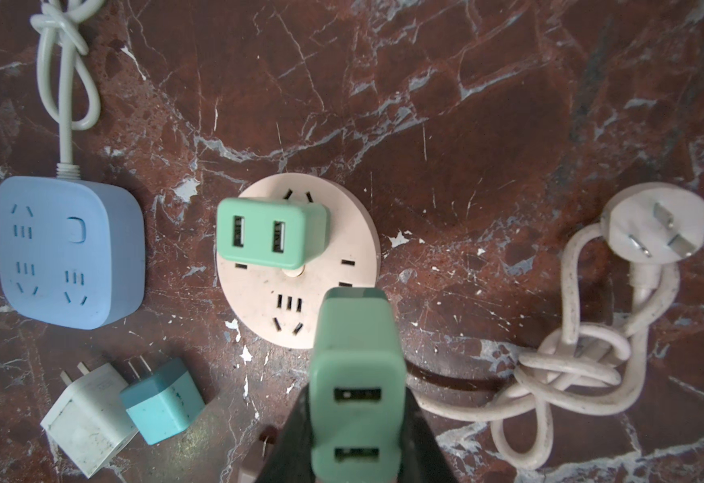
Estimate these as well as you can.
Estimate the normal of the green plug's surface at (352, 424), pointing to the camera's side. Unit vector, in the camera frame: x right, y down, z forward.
x=-0.02, y=0.21, z=-0.98

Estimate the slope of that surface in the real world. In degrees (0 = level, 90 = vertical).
9°

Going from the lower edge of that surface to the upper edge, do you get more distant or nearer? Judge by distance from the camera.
Nearer

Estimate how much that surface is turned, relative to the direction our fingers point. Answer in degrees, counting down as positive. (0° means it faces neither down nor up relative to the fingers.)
-14

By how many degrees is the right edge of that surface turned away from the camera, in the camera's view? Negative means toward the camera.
-1

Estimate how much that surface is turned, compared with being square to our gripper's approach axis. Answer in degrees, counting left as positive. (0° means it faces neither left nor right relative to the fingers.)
2

